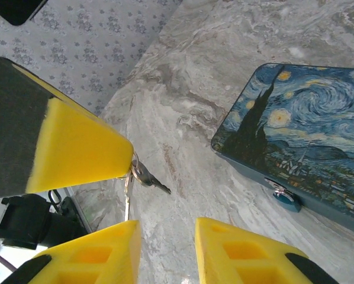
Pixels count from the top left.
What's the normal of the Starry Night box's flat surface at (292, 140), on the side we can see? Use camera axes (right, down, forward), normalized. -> (-0.57, -0.45, -0.68)
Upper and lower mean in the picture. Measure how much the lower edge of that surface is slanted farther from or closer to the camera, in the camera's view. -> Closer by 28°.
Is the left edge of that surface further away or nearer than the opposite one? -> Further away.
